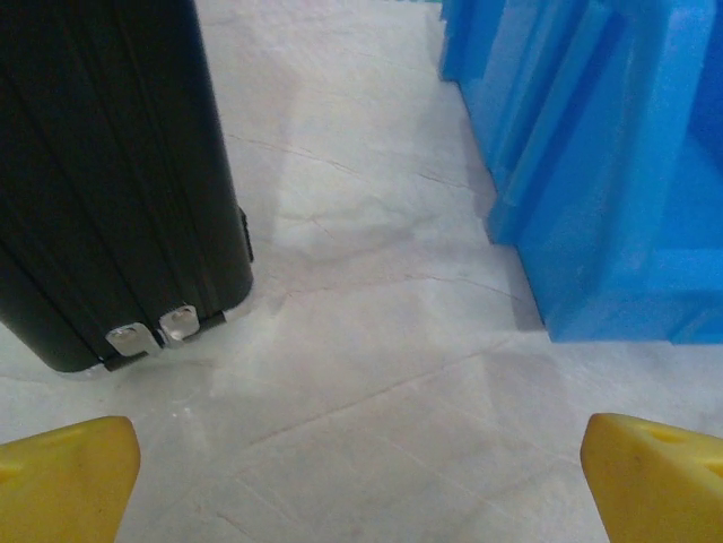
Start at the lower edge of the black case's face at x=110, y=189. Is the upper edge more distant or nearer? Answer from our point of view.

Nearer.

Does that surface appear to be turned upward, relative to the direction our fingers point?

No.

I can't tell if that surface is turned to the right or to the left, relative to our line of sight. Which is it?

Right.

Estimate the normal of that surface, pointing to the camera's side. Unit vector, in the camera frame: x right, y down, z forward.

(0.55, 0.63, -0.55)

